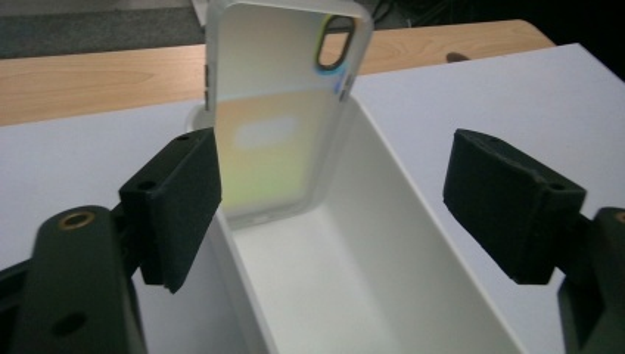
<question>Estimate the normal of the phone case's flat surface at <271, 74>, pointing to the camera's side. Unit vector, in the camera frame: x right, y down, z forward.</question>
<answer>x=0.39, y=0.77, z=-0.51</answer>
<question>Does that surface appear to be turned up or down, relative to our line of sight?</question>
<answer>Down.</answer>
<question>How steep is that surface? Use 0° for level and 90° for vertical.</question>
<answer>85°.</answer>
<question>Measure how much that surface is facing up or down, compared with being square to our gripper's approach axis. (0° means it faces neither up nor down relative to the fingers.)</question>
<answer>39° down.</answer>
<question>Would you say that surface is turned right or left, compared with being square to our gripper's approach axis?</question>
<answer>Right.</answer>
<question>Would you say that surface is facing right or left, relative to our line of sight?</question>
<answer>Right.</answer>
